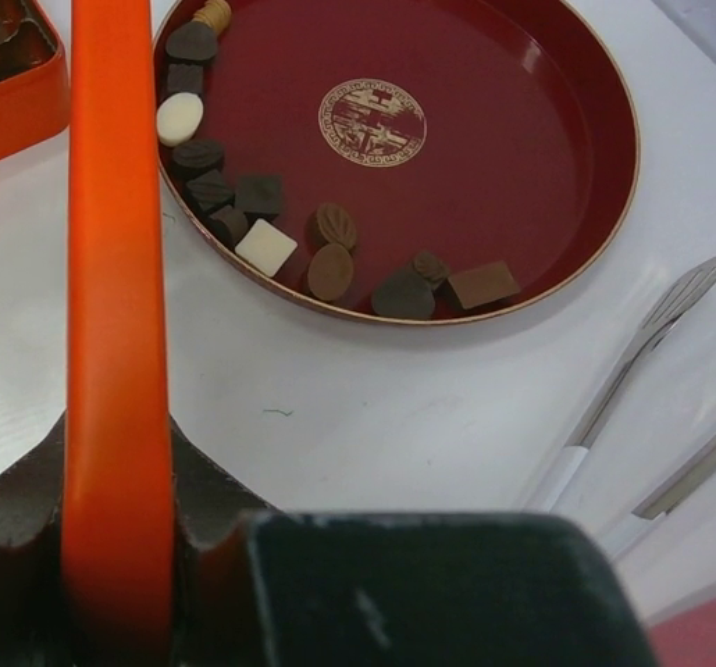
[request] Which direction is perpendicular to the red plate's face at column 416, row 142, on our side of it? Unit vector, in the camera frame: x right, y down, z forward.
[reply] x=0.33, y=-0.34, z=-0.88
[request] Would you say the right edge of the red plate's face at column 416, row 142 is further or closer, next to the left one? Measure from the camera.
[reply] Further
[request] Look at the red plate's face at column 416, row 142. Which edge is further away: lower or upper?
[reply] The upper edge
